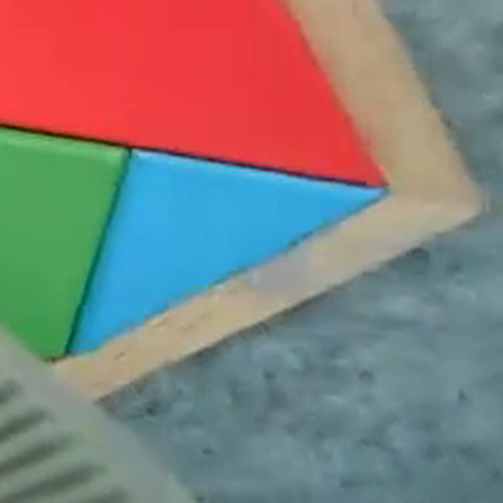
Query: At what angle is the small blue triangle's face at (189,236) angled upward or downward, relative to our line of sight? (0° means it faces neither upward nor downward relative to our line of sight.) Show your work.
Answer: Normal (right, down, forward): (0.28, 0.56, -0.77)
Result: 35 deg downward
